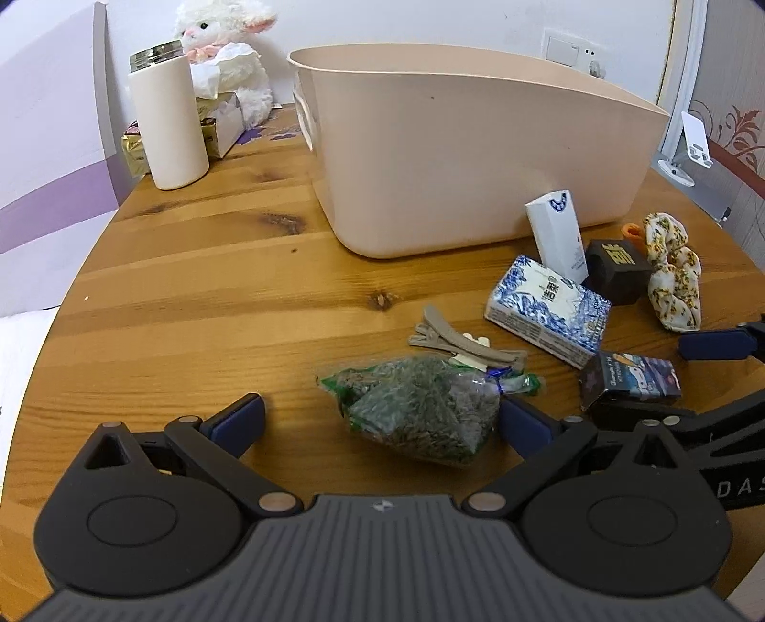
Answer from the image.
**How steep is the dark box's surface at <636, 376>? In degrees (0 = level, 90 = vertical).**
5°

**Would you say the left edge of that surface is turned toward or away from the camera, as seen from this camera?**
toward

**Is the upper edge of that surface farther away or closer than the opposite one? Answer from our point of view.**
farther away

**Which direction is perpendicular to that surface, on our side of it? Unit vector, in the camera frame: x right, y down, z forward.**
x=0.07, y=-0.72, z=-0.69

